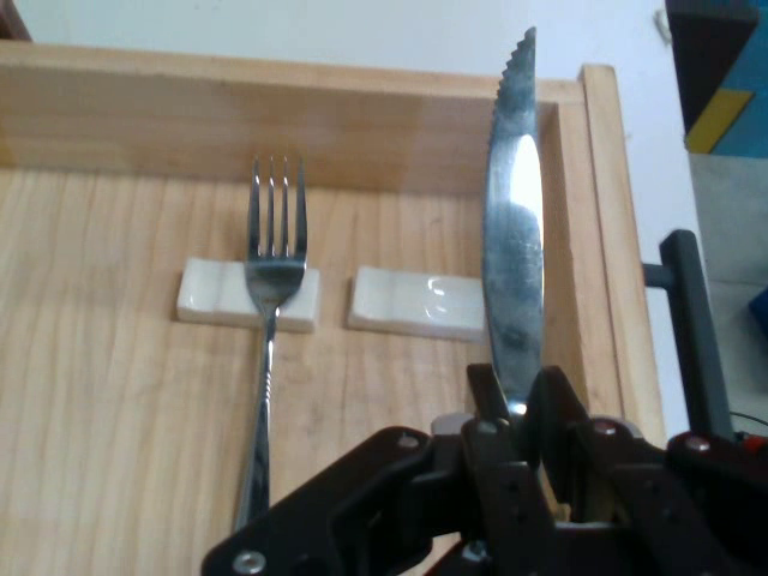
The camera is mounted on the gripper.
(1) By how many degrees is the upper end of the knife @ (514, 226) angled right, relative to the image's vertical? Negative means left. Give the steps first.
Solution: Ends: upper (514, 29); lower (514, 413)
Result: 0
